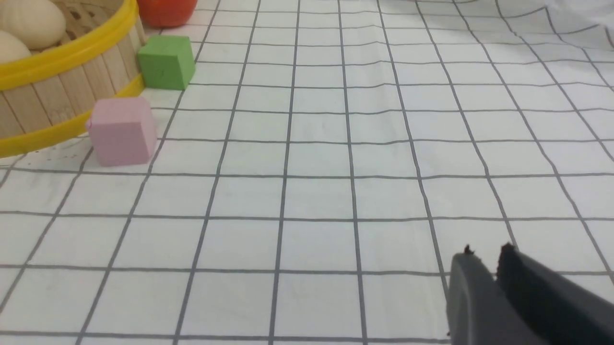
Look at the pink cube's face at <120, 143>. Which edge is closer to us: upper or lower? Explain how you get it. Normal (right, down, forward): (0.14, 0.65, -0.75)
Result: Upper
